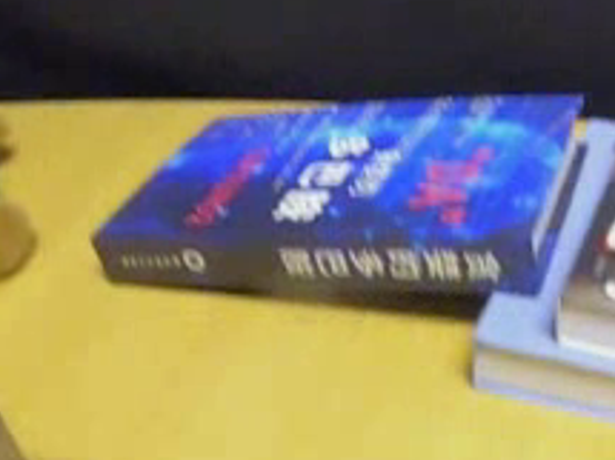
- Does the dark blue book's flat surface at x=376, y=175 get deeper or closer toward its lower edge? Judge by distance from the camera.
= Closer.
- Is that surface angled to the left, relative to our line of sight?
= Yes.
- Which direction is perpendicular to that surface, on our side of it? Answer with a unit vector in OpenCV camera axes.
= [-0.27, -0.83, -0.49]
